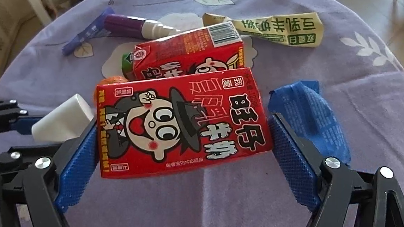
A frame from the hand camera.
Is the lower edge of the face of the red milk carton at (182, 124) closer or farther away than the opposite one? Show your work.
Normal (right, down, forward): [0.17, -0.28, -0.95]
Result: Closer.

